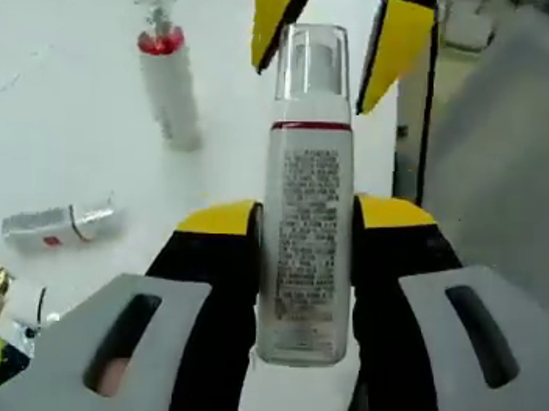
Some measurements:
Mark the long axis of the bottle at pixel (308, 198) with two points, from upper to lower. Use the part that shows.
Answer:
(314, 26) and (298, 365)
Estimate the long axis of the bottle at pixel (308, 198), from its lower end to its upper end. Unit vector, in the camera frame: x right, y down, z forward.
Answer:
x=0.07, y=-0.99, z=0.09
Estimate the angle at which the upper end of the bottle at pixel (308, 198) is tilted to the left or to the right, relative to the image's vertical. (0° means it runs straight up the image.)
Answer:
Right by 3°
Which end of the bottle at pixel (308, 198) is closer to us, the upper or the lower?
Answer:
Lower
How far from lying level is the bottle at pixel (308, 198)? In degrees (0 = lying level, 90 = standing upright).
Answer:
28°
